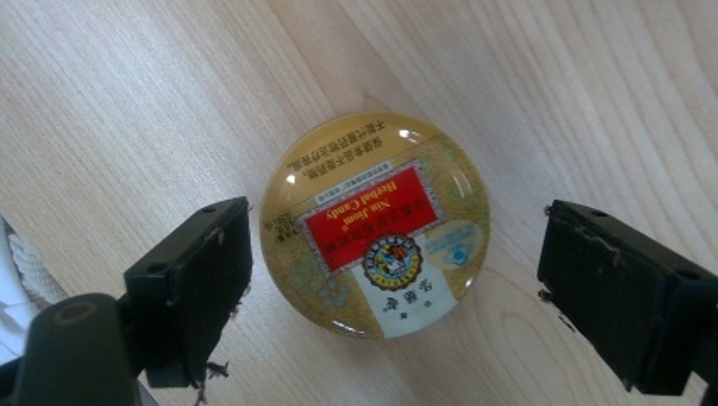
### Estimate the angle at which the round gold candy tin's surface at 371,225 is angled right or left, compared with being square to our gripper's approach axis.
3° right

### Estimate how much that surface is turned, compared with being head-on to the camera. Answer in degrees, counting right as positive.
5

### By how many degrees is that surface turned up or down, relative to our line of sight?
9° down

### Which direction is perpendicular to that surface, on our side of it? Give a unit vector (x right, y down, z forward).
[0.06, 0.10, -0.99]

